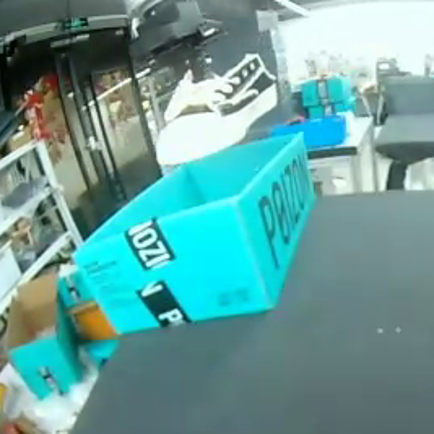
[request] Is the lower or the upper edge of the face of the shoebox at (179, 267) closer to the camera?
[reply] upper
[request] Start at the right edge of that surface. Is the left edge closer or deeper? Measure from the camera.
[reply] deeper
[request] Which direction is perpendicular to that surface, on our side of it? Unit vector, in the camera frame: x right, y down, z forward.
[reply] [-0.33, 0.41, -0.85]
